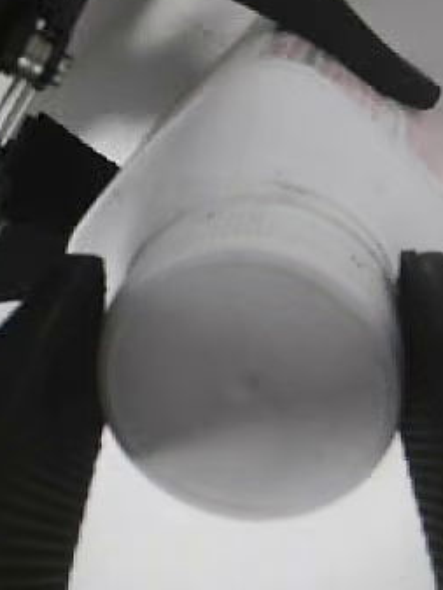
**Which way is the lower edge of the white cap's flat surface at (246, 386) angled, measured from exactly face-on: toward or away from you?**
Away from me

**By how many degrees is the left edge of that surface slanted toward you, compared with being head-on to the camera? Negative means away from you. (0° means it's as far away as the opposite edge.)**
-11

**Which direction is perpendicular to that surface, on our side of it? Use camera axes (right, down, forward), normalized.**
x=-0.18, y=0.45, z=-0.88

